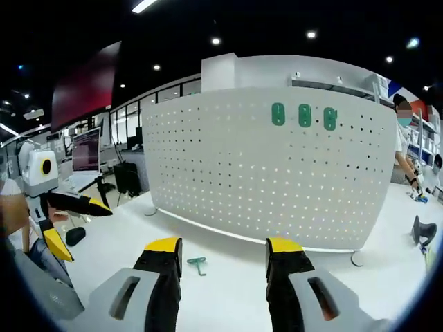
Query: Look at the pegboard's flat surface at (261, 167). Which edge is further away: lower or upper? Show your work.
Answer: Normal (right, down, forward): (-0.44, 0.24, -0.87)
Result: lower
